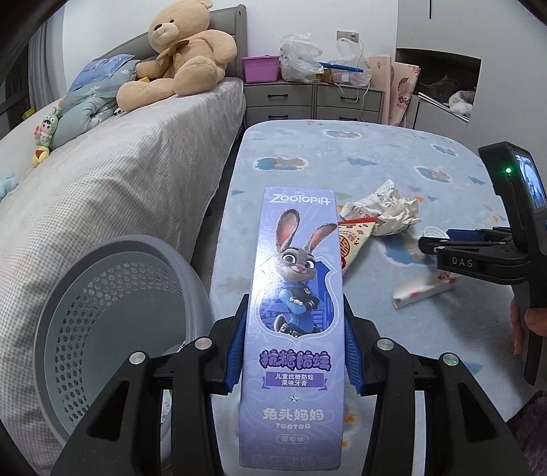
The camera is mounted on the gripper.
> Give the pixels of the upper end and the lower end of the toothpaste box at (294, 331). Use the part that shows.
(294, 187) and (294, 471)
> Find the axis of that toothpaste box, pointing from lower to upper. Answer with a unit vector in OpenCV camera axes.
(0.05, -0.84, 0.55)
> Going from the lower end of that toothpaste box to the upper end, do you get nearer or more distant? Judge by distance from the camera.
More distant.
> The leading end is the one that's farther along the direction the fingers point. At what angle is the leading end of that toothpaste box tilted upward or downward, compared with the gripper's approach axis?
Up by 44°.
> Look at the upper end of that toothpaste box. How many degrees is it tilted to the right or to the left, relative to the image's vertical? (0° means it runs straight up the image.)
0°.
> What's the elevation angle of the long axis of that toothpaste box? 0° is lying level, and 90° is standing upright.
11°.
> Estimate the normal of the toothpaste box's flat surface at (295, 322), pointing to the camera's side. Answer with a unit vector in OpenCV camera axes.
(-0.03, -0.55, -0.84)
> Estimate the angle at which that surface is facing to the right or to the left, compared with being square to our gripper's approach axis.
Right by 3°.
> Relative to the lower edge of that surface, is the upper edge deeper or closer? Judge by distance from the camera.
Deeper.
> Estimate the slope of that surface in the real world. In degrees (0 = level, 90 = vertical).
11°.
